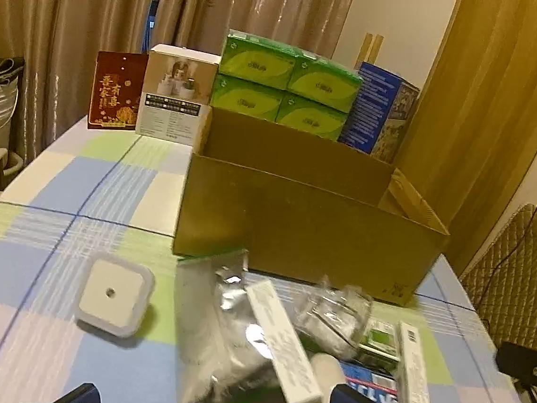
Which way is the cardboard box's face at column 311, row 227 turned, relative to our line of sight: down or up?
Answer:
down
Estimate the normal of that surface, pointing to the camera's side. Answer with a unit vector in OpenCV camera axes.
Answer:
x=0.06, y=0.50, z=-0.86
